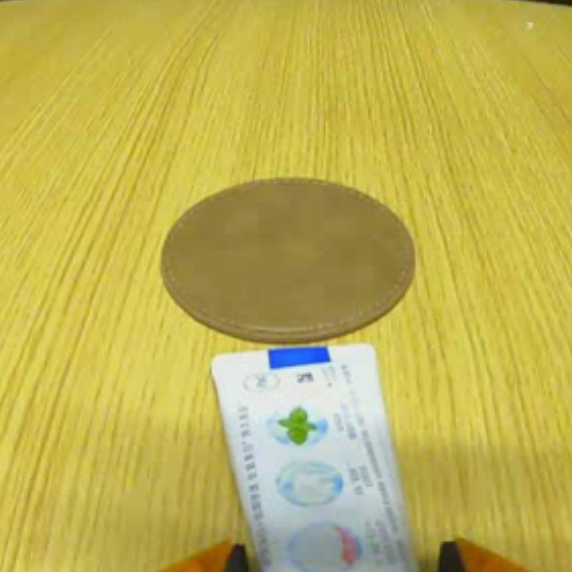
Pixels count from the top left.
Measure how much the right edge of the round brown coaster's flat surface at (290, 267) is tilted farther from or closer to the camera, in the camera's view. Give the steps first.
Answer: Normal (right, down, forward): (-0.01, -0.70, -0.71)
Result: 0°
